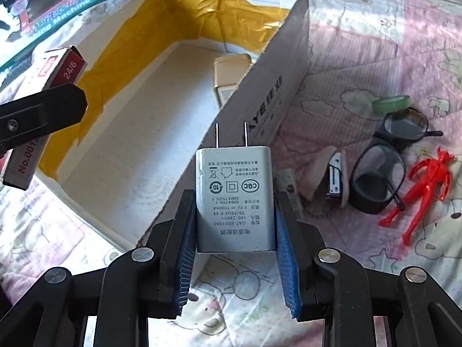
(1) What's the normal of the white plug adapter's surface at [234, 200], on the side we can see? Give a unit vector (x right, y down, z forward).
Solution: (-0.04, -0.23, -0.97)
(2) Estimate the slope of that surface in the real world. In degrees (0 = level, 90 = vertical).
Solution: 18 deg
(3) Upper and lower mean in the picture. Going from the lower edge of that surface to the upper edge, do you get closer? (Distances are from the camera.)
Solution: no
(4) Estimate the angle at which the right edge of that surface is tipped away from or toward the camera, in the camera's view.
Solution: toward the camera by 2 deg
